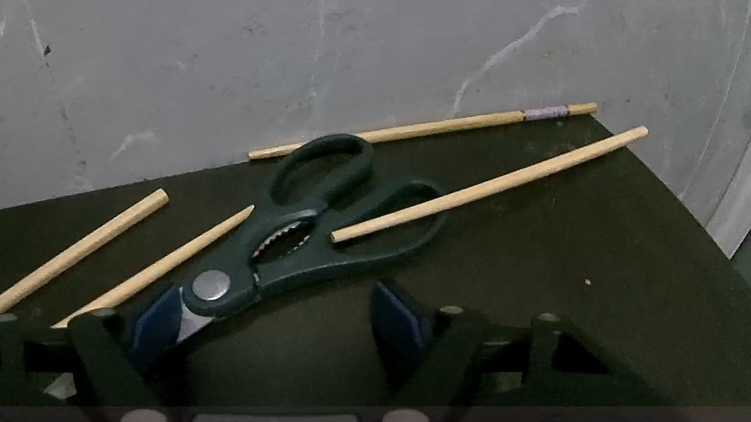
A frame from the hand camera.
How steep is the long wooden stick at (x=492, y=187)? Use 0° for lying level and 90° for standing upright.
2°
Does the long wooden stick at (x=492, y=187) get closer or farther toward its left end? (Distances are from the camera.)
closer
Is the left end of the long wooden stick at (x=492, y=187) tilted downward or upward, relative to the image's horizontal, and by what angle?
19° down
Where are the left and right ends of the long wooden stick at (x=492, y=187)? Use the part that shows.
(x=331, y=238) and (x=647, y=129)
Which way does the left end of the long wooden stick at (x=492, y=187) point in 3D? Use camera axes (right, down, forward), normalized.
(-0.89, 0.26, -0.37)
